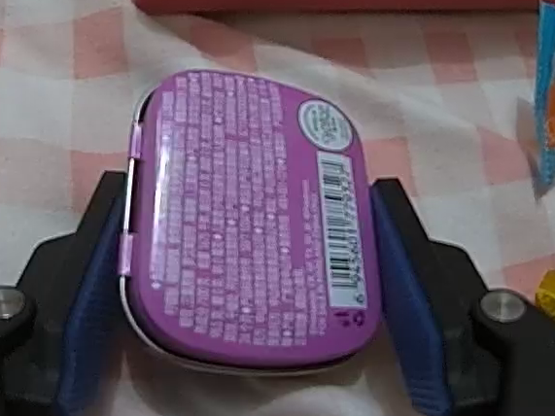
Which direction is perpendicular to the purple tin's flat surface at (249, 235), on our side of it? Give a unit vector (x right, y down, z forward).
(0.28, -0.40, -0.87)
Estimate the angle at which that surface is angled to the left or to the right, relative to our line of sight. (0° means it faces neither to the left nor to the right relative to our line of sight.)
To the right by 15°
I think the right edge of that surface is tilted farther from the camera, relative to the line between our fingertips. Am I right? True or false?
True
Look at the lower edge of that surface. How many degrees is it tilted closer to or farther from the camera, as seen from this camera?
Closer to the camera by 21°
